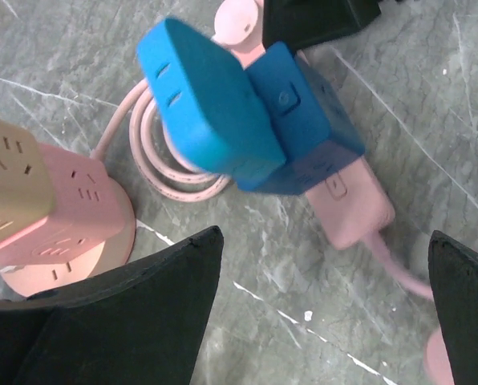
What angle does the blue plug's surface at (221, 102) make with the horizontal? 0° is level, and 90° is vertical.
76°
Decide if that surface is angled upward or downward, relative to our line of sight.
up
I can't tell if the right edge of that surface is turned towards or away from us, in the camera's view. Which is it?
away
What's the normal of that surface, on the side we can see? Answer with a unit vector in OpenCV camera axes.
[0.71, -0.46, -0.54]
